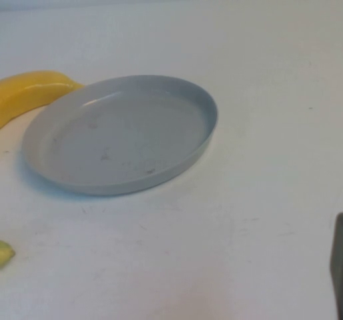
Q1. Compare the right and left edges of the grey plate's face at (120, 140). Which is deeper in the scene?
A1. The left edge.

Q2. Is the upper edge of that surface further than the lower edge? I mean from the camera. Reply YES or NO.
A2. YES

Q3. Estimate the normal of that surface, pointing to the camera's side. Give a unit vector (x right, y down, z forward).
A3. x=-0.12, y=-0.78, z=-0.61

